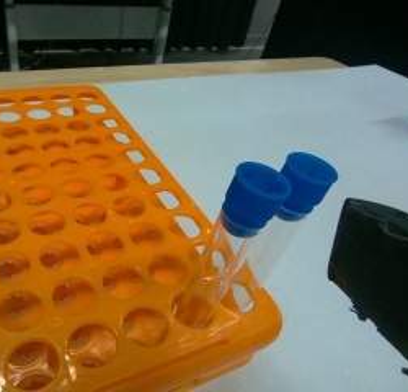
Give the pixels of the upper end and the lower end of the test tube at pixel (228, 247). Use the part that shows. (270, 168) and (186, 325)
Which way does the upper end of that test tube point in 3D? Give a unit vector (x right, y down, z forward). [0.26, -0.70, -0.66]
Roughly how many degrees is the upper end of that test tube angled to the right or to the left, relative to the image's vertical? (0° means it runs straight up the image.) to the right by 28°
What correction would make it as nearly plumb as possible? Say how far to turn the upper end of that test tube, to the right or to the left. turn it to the left by 2°
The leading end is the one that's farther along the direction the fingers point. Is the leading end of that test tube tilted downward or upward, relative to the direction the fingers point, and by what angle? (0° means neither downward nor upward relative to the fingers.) downward by 62°
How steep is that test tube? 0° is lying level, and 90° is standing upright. 85°
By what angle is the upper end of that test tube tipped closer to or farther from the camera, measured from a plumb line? closer to the camera by 4°
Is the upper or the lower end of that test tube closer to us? the upper end
